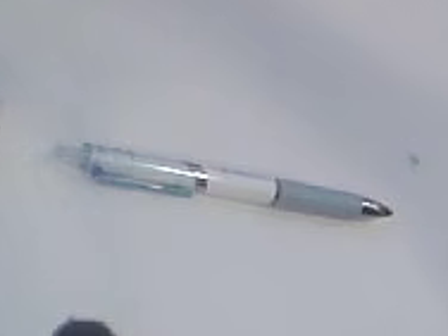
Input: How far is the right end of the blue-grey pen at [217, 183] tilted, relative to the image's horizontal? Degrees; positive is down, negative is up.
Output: 10
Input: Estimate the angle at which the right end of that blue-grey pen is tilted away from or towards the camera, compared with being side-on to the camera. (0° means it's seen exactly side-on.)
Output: 24° away from the camera
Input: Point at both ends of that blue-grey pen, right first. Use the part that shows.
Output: [391, 214] and [57, 155]
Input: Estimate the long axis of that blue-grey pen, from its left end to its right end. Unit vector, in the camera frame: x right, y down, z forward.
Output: (0.90, 0.16, 0.39)
